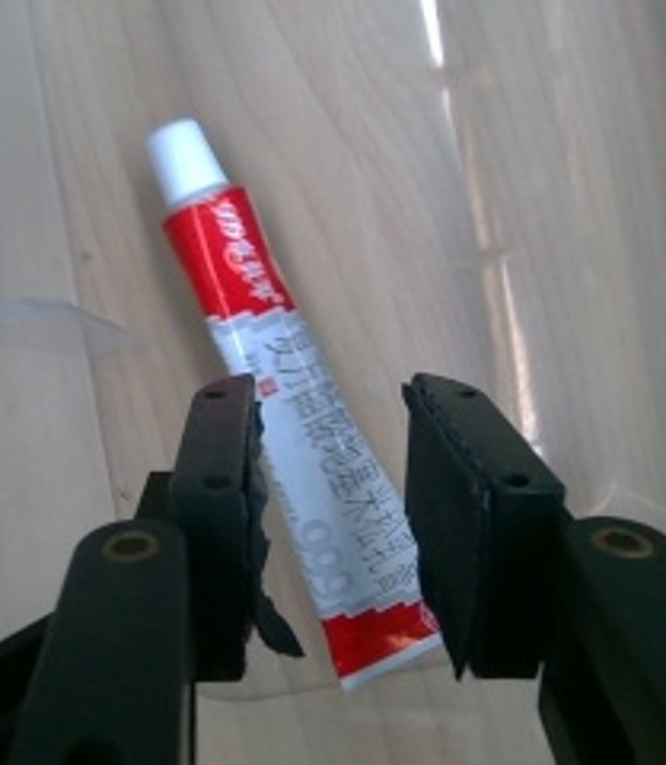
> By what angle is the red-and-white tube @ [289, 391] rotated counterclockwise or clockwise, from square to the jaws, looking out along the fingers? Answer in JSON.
{"direction": "CCW", "degrees": 25}
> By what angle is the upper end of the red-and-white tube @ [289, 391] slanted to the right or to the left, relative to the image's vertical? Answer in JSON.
{"direction": "left", "degrees": 24}
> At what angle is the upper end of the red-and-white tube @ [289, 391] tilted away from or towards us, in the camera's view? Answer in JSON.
{"direction": "towards", "degrees": 8}
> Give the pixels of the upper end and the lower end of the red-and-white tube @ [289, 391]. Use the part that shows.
[170, 122] and [410, 665]
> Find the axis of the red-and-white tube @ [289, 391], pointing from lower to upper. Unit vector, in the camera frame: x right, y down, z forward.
(-0.39, -0.91, -0.13)
